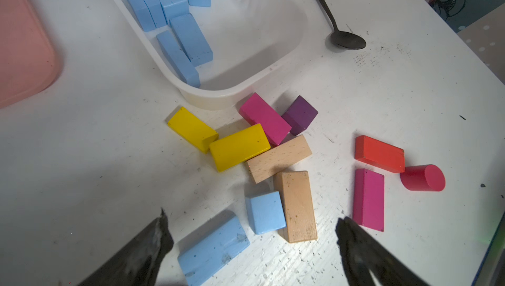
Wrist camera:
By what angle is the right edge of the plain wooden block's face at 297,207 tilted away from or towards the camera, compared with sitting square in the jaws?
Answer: 11° away
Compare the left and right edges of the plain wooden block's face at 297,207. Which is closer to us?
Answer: Left
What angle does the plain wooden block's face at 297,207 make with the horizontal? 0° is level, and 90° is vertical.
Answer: 0°
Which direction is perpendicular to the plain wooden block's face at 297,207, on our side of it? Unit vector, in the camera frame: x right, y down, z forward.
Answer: x=0.20, y=-0.21, z=-0.96
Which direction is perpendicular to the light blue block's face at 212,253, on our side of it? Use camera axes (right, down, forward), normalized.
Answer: x=0.20, y=-0.19, z=-0.96
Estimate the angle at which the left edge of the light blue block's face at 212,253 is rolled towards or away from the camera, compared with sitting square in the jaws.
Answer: 11° towards
